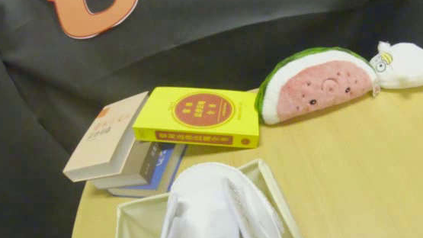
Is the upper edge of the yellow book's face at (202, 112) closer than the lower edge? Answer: No.
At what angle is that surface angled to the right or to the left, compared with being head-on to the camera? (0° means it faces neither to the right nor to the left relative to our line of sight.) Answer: 0 degrees.
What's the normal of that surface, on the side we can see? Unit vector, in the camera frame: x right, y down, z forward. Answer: x=0.02, y=-0.73, z=-0.68
